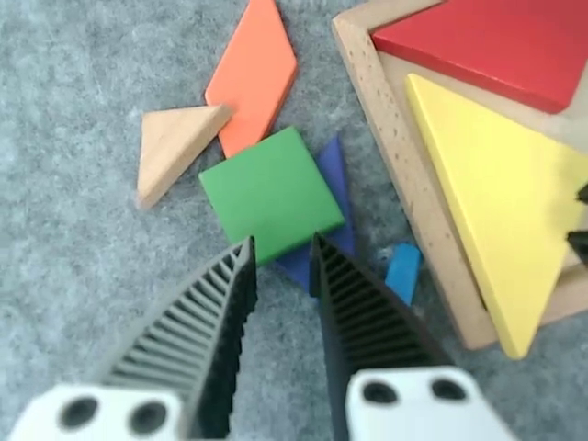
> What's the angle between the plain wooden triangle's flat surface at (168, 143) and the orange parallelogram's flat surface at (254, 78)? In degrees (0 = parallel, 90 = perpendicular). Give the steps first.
Normal (right, down, forward): (-0.35, -0.24, -0.91)
Other normal: (-0.09, -0.22, -0.97)
Result: 15°
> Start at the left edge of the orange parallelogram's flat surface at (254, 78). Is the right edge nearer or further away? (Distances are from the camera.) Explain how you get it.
Normal (right, down, forward): (-0.09, -0.22, -0.97)
Result: nearer
